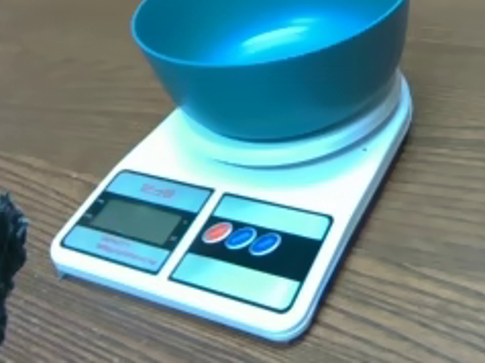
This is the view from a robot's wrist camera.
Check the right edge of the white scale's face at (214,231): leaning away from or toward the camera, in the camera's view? Toward.
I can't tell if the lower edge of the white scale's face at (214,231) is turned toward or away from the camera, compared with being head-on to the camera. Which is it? Toward.
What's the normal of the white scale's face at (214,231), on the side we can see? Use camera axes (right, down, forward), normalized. (-0.27, -0.67, -0.69)
